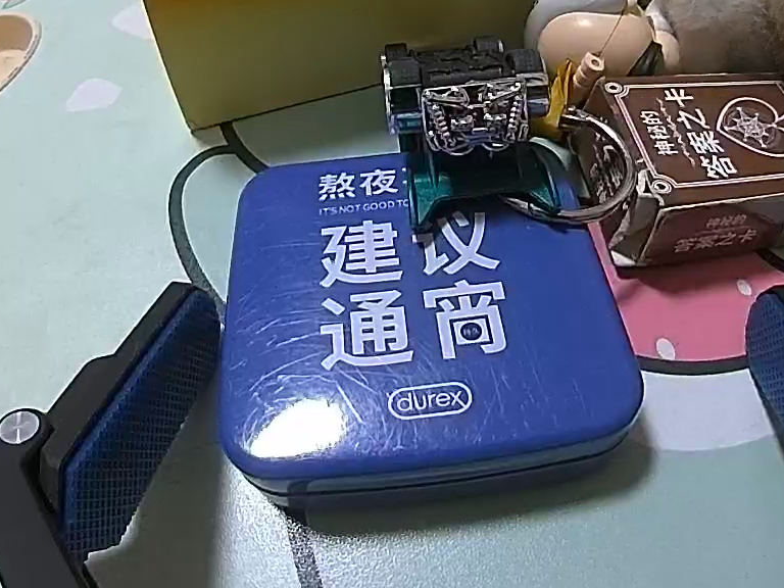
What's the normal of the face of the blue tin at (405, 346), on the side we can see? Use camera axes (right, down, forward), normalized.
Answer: (-0.10, -0.52, -0.85)
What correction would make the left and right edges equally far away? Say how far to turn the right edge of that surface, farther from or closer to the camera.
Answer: Turn it farther from the camera by 5°
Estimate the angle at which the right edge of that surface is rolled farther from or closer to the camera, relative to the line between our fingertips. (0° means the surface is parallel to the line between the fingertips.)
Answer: 0°
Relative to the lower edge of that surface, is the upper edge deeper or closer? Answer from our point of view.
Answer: Deeper
